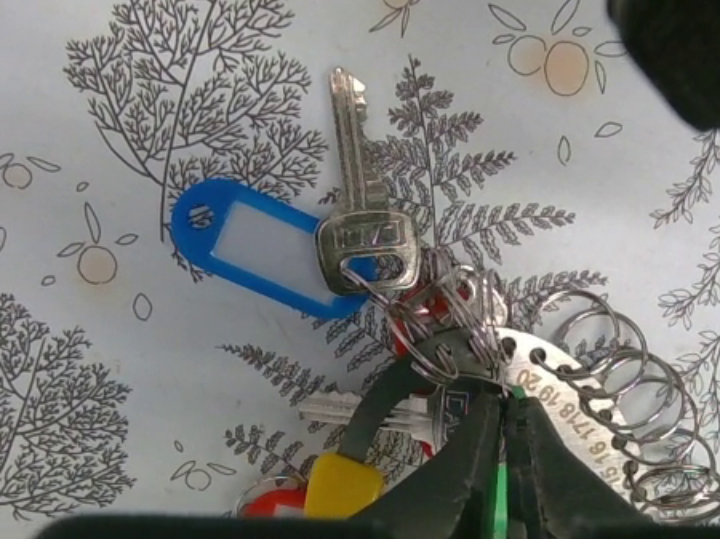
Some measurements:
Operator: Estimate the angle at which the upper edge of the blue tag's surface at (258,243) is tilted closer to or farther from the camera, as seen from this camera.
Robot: 1 degree closer to the camera
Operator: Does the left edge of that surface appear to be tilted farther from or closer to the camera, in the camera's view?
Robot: Farther from the camera
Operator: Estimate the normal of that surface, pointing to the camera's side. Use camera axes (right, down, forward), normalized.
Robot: (-0.14, 0.05, -0.99)
